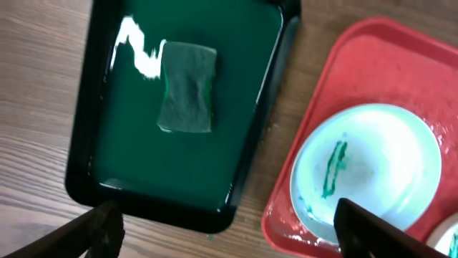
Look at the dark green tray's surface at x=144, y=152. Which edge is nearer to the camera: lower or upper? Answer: upper
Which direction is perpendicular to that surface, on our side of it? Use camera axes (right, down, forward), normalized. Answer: (0.04, 0.21, -0.98)
